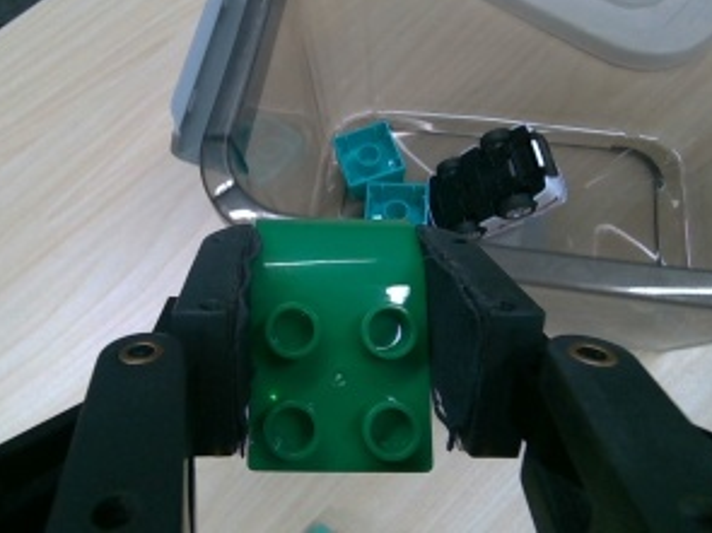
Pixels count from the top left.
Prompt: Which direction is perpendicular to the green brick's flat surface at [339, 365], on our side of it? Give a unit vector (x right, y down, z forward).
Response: x=0.12, y=-0.11, z=-0.99

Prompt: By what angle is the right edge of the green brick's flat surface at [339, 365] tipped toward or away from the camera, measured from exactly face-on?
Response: away by 5 degrees

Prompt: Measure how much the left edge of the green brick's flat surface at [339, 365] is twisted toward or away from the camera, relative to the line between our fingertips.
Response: 0 degrees

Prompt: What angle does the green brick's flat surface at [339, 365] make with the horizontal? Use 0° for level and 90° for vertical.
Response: 16 degrees

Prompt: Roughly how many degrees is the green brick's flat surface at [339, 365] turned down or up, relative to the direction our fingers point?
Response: up by 26 degrees

